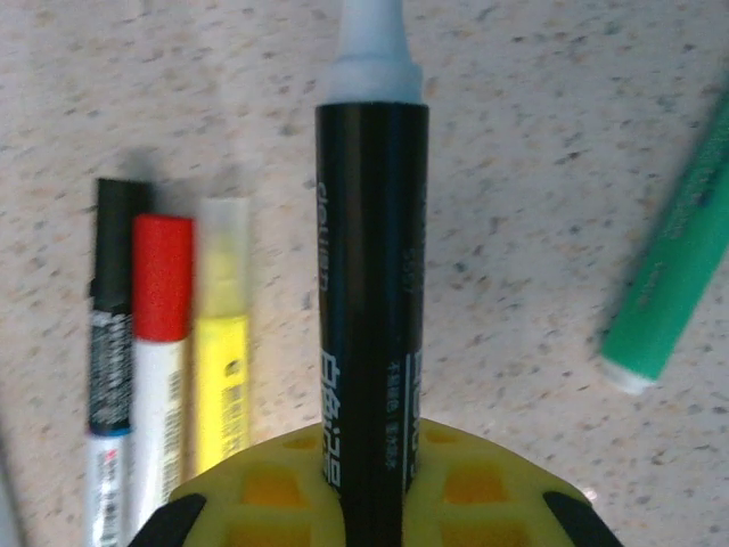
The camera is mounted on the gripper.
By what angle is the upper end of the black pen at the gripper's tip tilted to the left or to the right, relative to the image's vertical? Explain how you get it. Ends: upper <376, 0>; lower <366, 546>
Result: 1° to the right
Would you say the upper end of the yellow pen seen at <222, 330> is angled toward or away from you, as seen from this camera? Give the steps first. Ends: upper <223, 197>; lower <221, 472>
Axis, lower to upper (right, down, forward): (0.04, -0.99, -0.10)
Result: toward me
